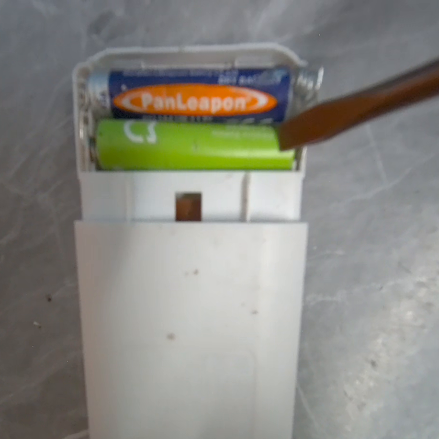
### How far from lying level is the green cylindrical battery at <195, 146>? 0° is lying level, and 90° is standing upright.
10°

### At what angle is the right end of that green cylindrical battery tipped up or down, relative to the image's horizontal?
down by 1°

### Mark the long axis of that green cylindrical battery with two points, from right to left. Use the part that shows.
<295, 149> and <94, 144>

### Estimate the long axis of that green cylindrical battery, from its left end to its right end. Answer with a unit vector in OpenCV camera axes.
x=1.00, y=0.03, z=0.07

